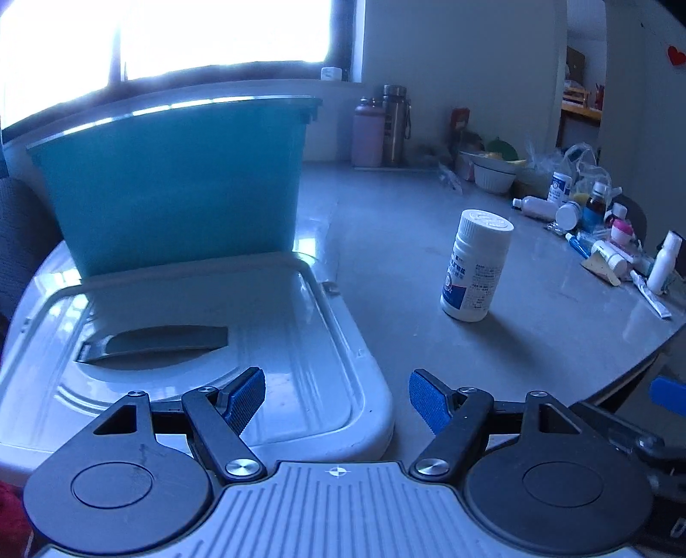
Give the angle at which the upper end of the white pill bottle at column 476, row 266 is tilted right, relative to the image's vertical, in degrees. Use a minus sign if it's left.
16
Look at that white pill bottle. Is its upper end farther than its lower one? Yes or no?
no
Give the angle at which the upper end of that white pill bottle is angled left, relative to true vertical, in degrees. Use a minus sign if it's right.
2
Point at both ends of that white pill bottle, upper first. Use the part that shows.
column 490, row 212 and column 459, row 320
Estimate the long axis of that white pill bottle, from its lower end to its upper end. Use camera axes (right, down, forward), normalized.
[0.06, -0.85, -0.53]
